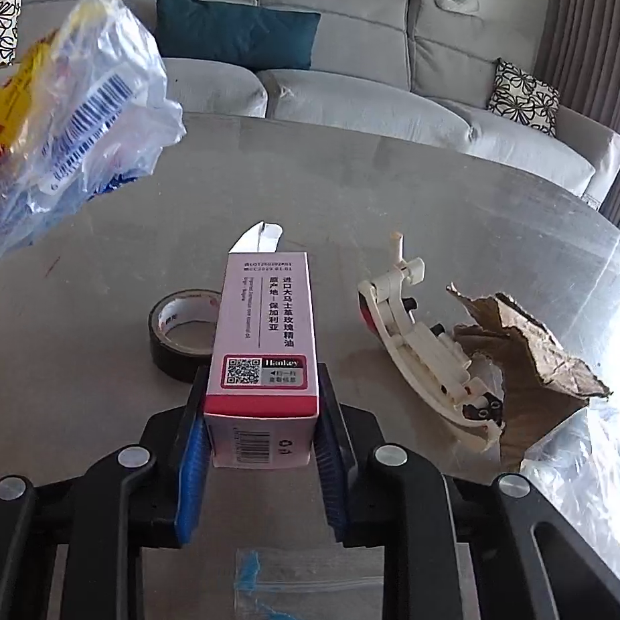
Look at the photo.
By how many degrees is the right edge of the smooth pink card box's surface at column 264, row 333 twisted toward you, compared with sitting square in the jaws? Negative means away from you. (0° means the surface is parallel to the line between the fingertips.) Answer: 2
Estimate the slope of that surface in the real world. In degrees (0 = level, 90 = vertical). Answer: 12 degrees
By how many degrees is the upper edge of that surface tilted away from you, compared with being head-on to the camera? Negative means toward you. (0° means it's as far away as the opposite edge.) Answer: 41
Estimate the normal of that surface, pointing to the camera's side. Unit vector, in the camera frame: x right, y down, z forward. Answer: x=0.04, y=-0.70, z=-0.72
